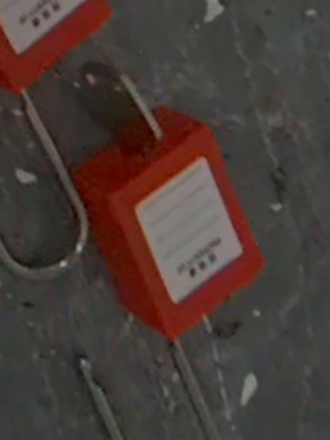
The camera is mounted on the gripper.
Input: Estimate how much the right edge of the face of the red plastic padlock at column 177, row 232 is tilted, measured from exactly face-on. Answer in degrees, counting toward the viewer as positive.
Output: -41
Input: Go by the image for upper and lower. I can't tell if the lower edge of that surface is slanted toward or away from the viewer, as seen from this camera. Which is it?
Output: away
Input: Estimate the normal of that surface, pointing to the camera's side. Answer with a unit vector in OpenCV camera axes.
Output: x=0.62, y=0.30, z=-0.72
